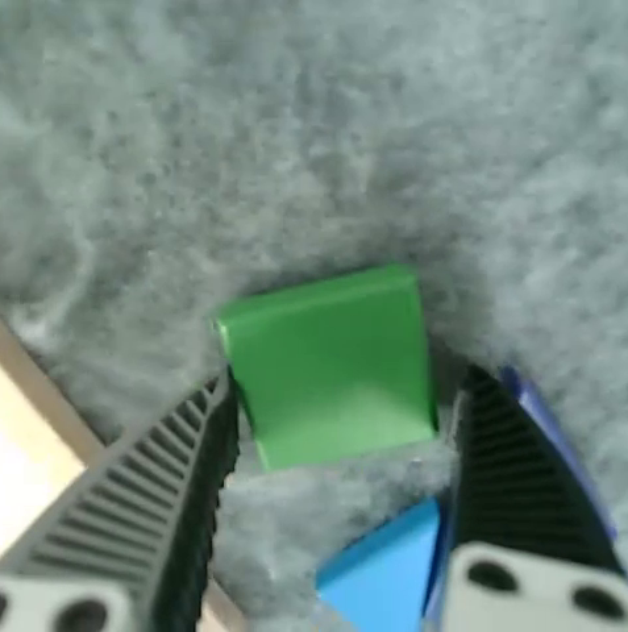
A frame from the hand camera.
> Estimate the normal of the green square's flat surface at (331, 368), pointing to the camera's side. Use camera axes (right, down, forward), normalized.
x=0.01, y=0.40, z=-0.92
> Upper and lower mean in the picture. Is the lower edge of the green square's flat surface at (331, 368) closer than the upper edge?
nope
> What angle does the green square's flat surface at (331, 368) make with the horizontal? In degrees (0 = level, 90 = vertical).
2 degrees
